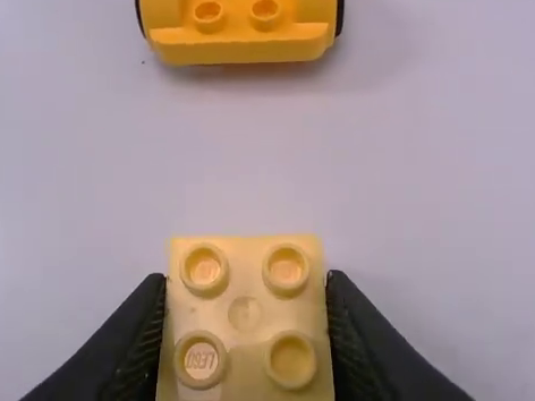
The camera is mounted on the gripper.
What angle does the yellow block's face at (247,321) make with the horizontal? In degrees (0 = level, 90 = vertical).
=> 5 degrees
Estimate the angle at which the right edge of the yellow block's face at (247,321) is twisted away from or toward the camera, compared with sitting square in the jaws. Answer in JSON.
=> {"direction": "toward", "degrees": 1}
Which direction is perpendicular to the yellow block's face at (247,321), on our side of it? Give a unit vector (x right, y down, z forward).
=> x=0.03, y=-0.32, z=-0.95
